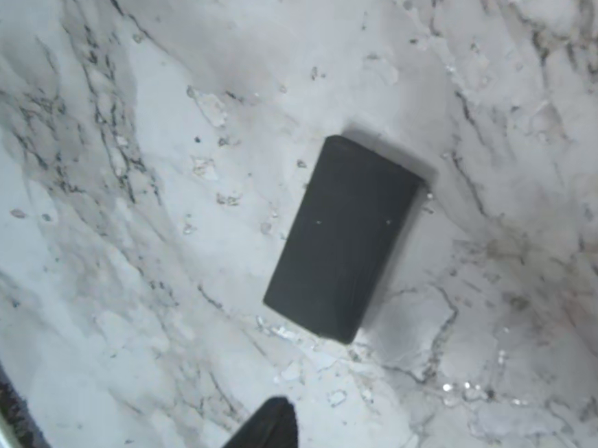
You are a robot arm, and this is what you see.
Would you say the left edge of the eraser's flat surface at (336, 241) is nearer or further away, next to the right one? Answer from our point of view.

further away

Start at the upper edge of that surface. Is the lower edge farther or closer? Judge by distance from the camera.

farther

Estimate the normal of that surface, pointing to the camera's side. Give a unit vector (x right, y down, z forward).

(-0.39, 0.25, -0.89)

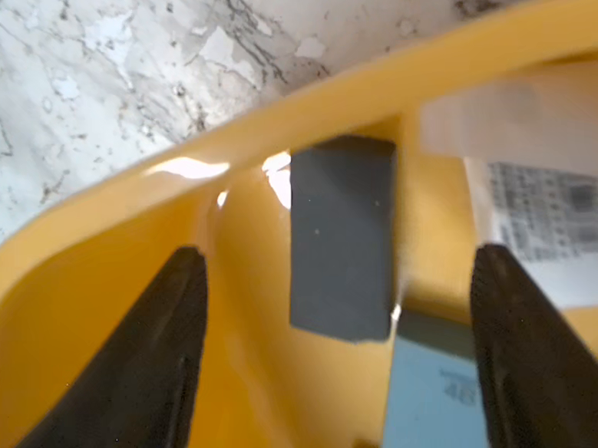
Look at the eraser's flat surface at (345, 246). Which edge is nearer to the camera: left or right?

the right edge

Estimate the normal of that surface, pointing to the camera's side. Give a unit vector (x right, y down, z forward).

(-0.27, 0.51, -0.82)

